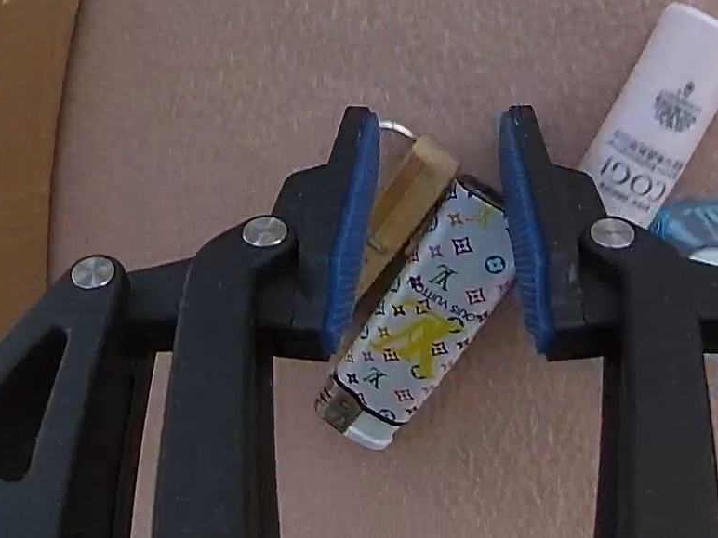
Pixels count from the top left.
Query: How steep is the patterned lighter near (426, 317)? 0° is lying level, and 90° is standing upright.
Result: 9°
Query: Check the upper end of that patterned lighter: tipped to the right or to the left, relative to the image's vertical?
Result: to the right
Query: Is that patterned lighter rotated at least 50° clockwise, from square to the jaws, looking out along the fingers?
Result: no
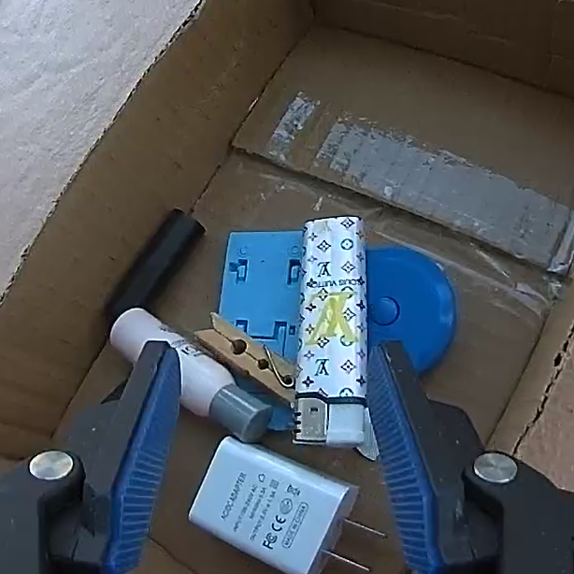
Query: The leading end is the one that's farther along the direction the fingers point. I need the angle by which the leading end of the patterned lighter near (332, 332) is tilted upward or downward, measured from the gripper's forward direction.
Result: upward by 43°
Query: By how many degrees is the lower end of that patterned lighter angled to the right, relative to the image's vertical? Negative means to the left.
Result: -1
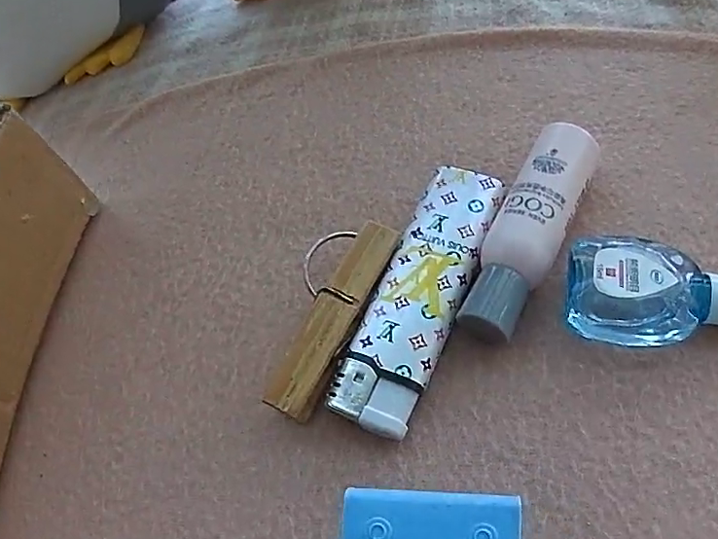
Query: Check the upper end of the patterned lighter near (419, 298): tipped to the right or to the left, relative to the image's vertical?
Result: to the right
